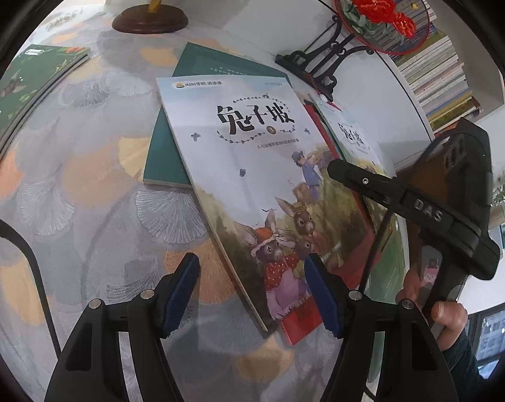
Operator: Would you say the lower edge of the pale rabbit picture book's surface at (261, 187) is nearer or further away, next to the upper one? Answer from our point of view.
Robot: nearer
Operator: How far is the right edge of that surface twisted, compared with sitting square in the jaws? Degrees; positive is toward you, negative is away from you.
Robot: -23
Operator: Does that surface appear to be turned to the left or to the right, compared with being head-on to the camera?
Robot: to the right
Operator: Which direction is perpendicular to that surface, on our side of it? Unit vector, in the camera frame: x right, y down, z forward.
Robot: [0.42, -0.33, -0.85]
